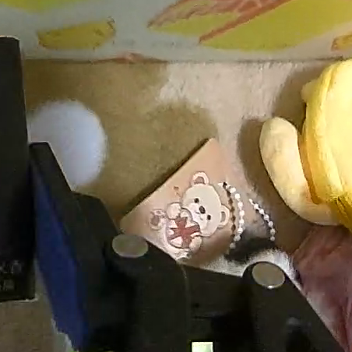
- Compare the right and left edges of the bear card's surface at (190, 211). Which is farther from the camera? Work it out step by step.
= Normal (right, down, forward): x=0.54, y=-0.02, z=-0.84
Result: right
